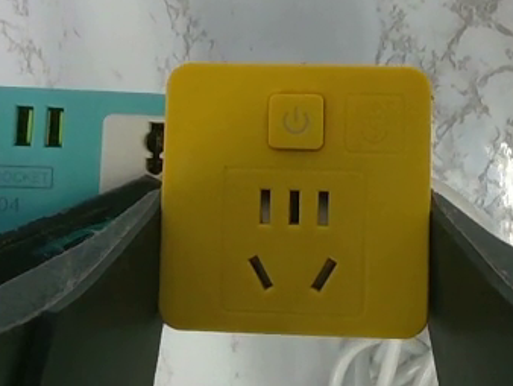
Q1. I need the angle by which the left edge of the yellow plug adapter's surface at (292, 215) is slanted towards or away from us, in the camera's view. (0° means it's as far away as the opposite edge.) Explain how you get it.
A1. Normal (right, down, forward): [-0.12, 0.04, -0.99]
Result: 4° away from us.

